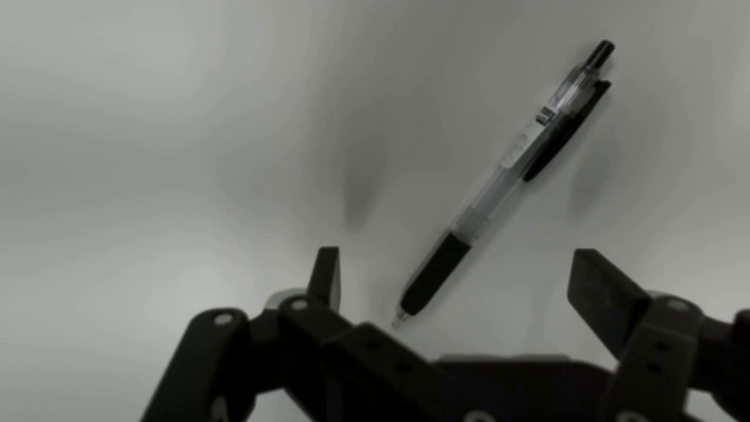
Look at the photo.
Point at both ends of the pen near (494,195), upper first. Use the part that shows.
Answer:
(616,45) and (391,323)
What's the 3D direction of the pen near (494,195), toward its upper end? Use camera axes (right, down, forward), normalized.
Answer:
(0.58, -0.78, -0.23)
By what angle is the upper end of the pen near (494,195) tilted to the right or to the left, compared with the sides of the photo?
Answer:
39 deg right.
